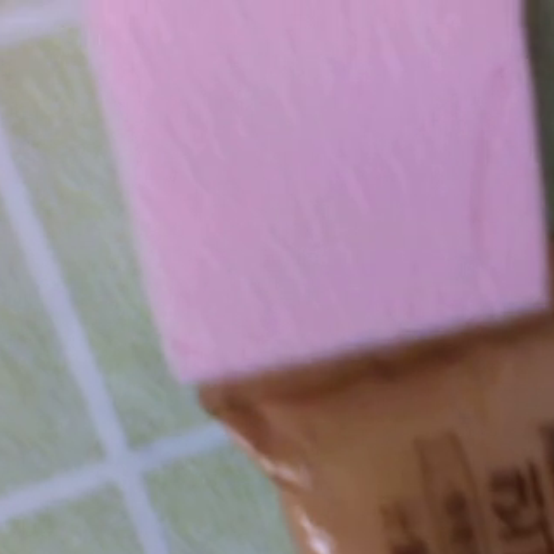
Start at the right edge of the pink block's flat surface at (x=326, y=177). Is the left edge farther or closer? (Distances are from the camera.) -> closer
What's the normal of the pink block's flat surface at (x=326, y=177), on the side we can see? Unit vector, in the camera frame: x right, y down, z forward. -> x=0.18, y=0.10, z=-0.98
